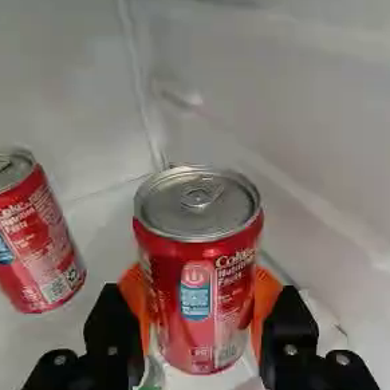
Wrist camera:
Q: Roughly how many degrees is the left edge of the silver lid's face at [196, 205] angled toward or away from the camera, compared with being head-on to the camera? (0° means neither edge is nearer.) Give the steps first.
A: Normal (right, down, forward): [-0.11, -0.80, -0.59]
Result: 10° away.
